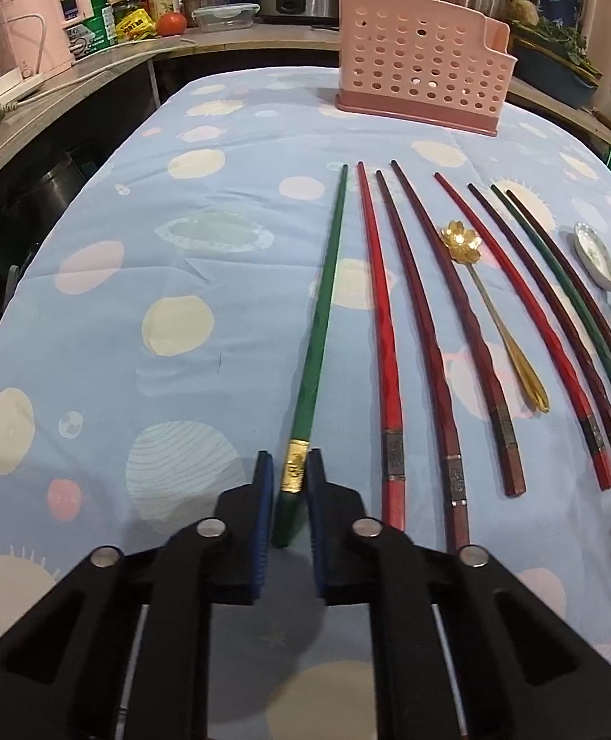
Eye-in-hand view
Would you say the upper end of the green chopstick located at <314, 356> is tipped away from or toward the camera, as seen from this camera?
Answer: Away from the camera
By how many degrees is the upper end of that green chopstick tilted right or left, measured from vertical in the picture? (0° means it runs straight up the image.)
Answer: 10° right
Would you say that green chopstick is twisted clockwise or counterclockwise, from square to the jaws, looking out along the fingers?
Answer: Clockwise
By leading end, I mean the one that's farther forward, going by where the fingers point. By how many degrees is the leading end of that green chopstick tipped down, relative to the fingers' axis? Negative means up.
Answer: -47
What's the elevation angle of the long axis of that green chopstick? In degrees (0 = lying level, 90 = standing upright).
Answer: 1°
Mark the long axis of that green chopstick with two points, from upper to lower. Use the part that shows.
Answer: <344, 164> and <279, 547>
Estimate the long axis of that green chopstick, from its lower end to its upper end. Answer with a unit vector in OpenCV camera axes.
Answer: x=0.16, y=-0.87, z=0.47
